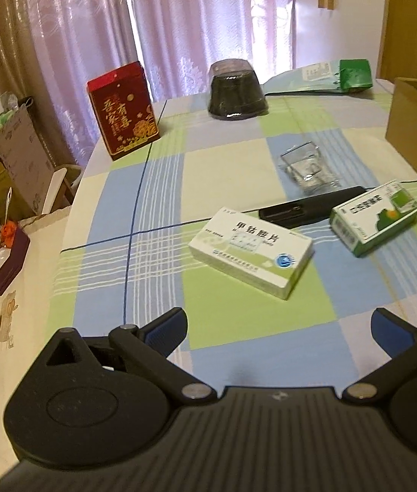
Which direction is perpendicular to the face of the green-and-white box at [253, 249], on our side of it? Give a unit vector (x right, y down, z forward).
(-0.21, -0.63, -0.75)
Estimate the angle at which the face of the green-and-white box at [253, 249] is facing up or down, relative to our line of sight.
up by 38 degrees
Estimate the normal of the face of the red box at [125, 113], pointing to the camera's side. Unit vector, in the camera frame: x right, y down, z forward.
(0.50, 0.61, -0.62)
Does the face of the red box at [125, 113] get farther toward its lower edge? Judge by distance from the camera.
yes
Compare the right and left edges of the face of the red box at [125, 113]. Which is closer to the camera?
the left edge
